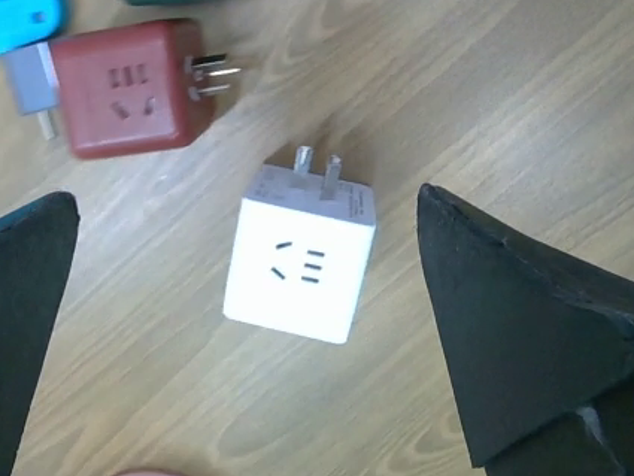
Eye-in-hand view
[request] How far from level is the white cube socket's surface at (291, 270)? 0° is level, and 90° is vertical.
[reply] 1°
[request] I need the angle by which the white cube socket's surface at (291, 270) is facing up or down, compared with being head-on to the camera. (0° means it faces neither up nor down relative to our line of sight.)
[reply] 24° down
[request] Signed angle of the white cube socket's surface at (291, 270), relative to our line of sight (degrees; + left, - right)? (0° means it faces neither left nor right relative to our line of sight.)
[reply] 7
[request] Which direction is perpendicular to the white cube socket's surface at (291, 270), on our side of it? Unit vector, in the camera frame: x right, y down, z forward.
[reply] (-0.07, 0.35, -0.93)
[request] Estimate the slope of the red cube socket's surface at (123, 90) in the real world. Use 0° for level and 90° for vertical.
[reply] 0°
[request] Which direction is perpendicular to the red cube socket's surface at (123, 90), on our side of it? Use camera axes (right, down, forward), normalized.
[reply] (-0.05, 0.36, -0.93)
